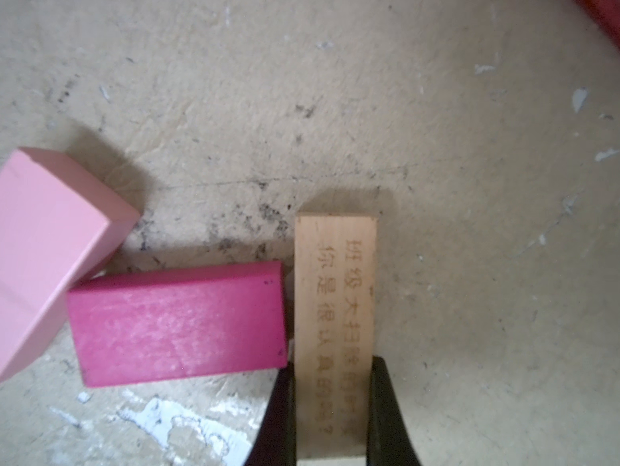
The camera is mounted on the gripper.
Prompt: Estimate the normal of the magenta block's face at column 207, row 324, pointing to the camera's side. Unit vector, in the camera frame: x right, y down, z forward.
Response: [-0.02, 0.14, -0.99]

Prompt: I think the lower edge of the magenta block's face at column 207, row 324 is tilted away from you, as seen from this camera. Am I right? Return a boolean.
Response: true

